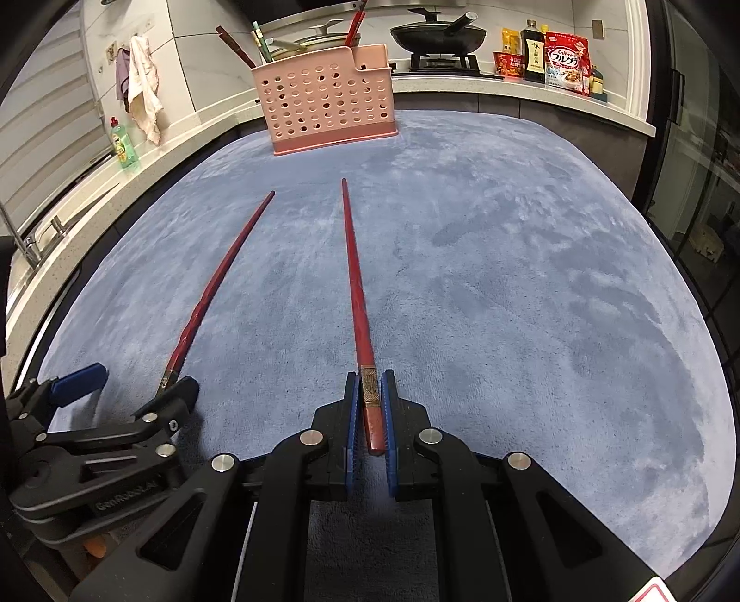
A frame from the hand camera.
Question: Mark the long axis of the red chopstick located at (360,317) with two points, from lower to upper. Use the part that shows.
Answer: (378,454) and (343,178)

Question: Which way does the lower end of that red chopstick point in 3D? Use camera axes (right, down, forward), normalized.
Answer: x=0.12, y=0.73, z=-0.67

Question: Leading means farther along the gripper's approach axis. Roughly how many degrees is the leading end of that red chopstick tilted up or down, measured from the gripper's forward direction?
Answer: 35° up

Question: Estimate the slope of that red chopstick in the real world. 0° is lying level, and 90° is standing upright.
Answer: 1°

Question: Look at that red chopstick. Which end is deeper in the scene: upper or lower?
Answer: upper

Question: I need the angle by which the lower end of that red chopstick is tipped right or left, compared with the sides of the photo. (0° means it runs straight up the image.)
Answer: 7° right

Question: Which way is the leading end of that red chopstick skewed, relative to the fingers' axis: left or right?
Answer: left

